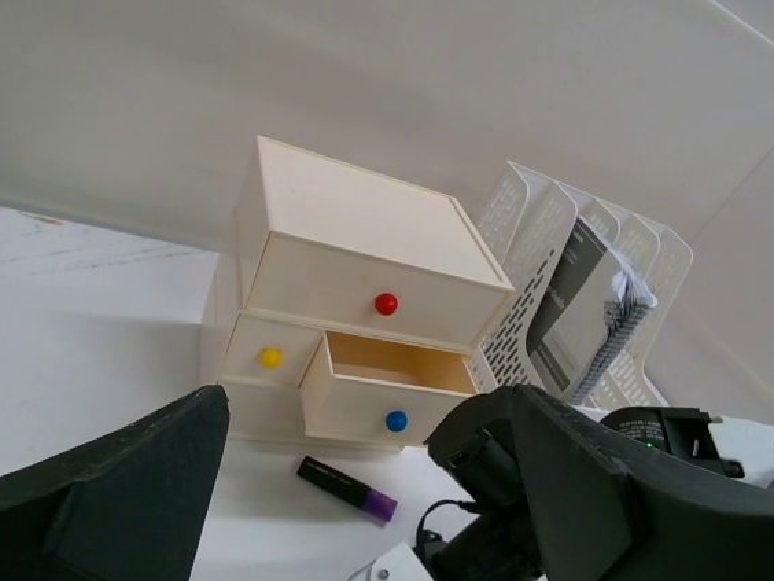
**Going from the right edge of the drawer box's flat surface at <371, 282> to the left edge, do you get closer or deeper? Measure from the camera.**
closer

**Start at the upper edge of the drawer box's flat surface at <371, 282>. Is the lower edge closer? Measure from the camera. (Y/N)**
N

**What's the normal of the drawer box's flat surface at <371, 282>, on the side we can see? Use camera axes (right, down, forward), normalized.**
x=0.23, y=0.61, z=-0.76

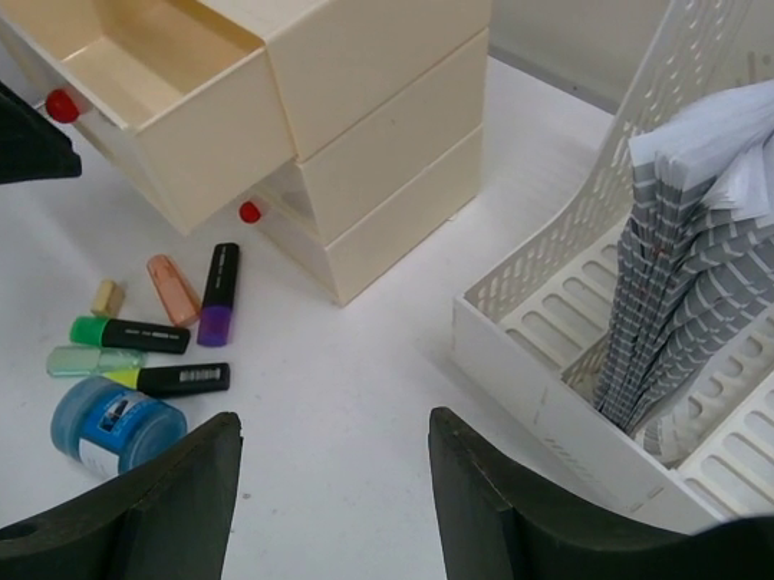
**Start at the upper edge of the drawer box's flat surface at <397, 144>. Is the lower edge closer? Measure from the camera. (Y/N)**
N

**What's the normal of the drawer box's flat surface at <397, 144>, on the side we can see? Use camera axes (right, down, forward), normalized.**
x=0.69, y=0.56, z=-0.46

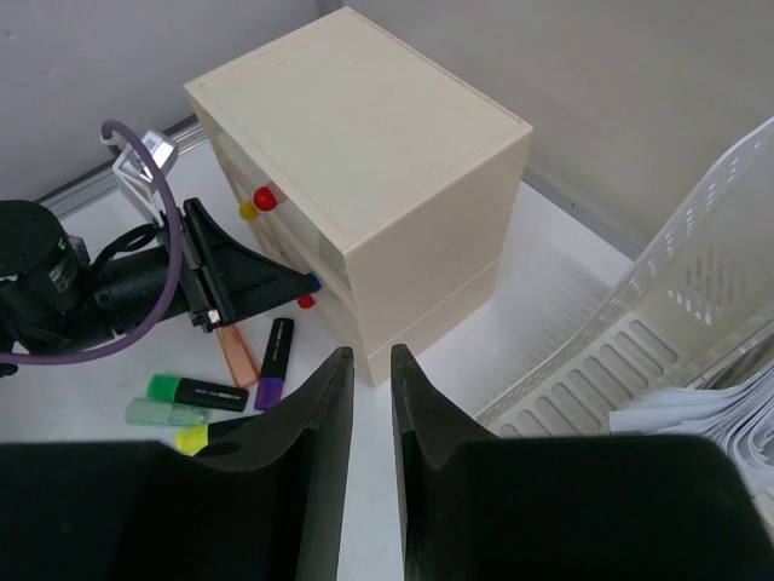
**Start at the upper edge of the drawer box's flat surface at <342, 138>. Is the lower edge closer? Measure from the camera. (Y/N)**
Y

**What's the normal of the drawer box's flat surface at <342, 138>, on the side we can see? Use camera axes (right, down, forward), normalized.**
x=-0.06, y=-0.52, z=-0.85

